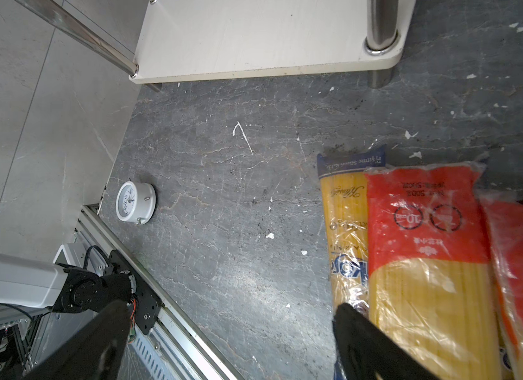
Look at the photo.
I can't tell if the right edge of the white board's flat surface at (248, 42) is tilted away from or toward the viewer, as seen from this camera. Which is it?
Toward the viewer
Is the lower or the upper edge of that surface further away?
The upper edge
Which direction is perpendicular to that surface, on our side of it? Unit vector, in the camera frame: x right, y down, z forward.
[-0.41, -0.15, -0.90]
